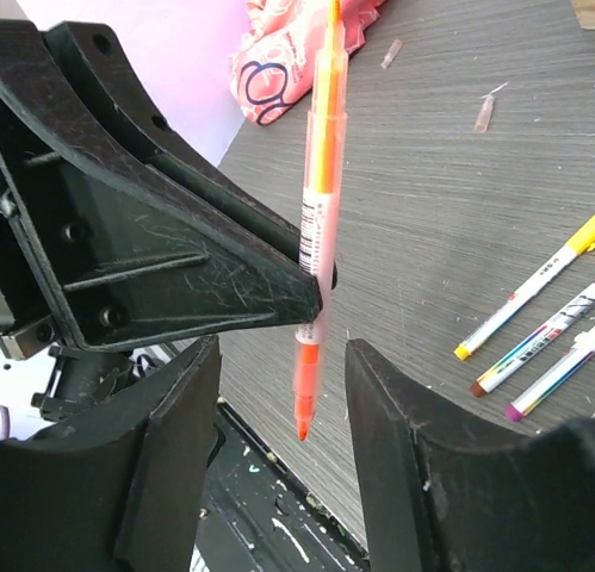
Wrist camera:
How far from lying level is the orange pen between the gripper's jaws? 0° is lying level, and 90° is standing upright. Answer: 39°
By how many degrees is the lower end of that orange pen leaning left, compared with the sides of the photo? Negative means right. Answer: 4
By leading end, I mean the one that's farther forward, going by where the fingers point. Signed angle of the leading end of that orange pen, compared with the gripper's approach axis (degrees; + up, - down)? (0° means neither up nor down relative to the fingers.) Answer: 69
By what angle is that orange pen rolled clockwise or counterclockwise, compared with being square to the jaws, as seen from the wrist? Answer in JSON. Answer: {"direction": "clockwise", "degrees": 2}
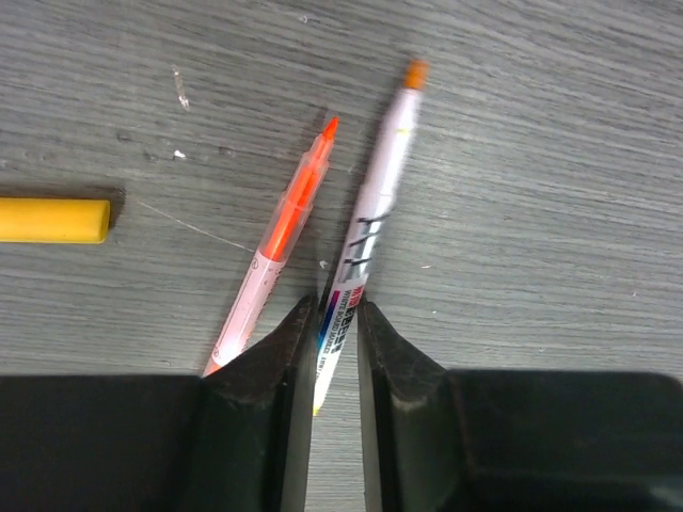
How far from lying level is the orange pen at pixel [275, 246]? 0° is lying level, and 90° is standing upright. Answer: 1°
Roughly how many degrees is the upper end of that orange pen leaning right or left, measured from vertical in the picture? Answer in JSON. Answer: {"direction": "right", "degrees": 25}
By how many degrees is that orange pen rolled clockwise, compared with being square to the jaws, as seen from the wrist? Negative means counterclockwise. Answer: 27
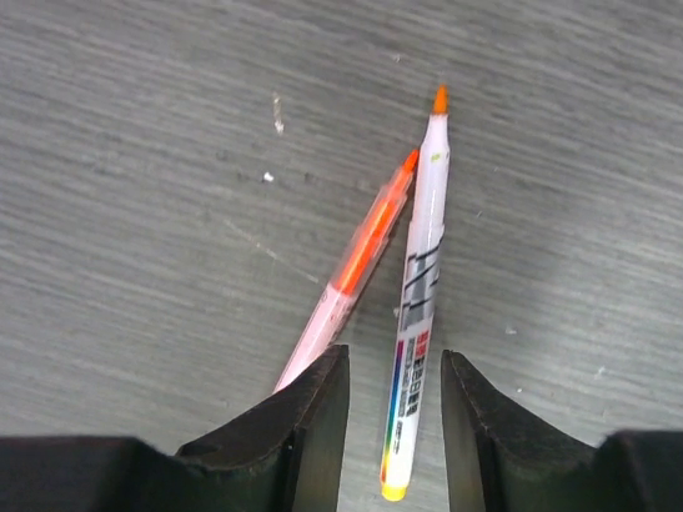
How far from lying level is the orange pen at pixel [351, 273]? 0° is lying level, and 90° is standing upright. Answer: 3°
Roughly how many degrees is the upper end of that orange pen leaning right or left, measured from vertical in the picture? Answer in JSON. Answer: {"direction": "right", "degrees": 29}
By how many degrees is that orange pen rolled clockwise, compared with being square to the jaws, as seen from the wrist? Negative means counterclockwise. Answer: 32
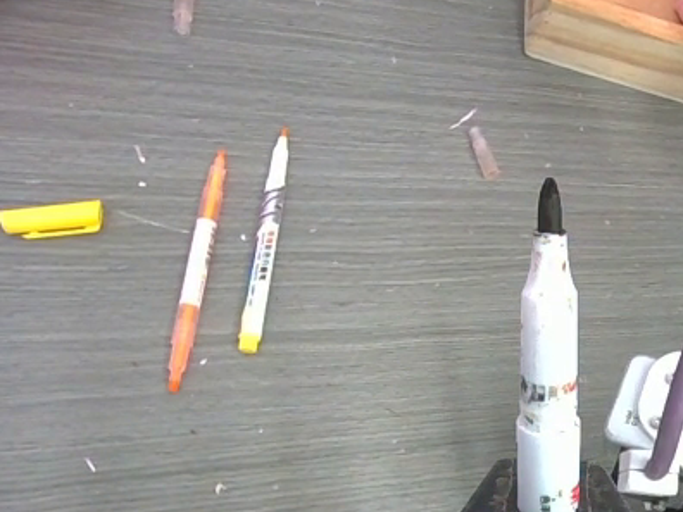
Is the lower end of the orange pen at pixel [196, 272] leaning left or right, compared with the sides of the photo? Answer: left
